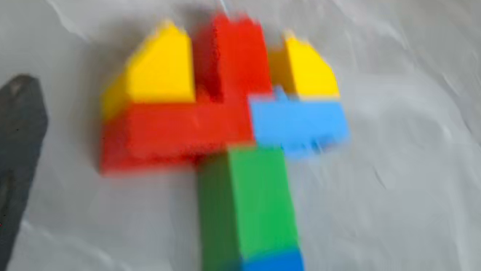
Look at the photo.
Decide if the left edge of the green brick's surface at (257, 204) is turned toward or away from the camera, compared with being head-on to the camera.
toward
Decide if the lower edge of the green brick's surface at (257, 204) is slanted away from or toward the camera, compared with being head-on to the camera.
toward
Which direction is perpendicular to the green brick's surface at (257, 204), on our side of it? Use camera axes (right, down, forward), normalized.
x=0.49, y=-0.24, z=-0.84
